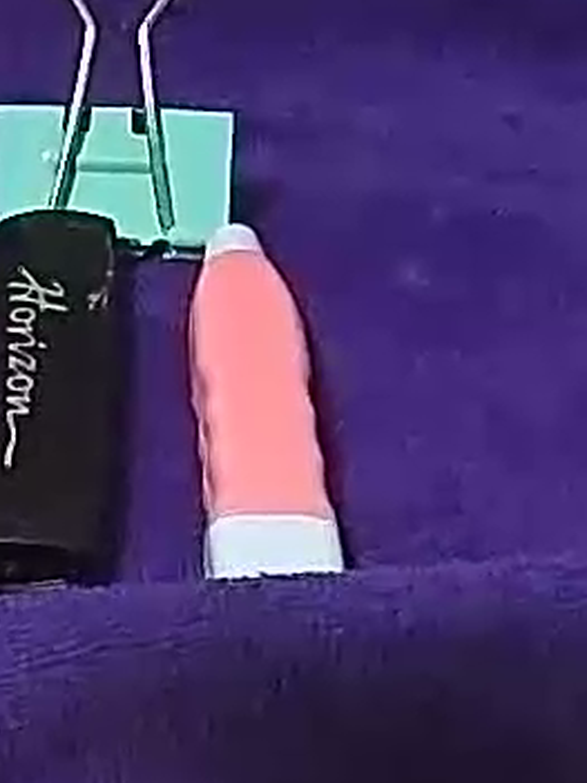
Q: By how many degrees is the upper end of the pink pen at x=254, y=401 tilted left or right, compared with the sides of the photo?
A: left by 5°
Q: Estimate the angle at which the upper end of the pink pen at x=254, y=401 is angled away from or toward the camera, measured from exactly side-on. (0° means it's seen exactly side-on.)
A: away by 54°
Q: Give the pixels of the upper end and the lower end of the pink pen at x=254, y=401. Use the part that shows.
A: x=238, y=225 and x=269, y=579
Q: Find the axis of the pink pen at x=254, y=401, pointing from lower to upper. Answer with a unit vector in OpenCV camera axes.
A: [-0.07, -0.60, 0.80]
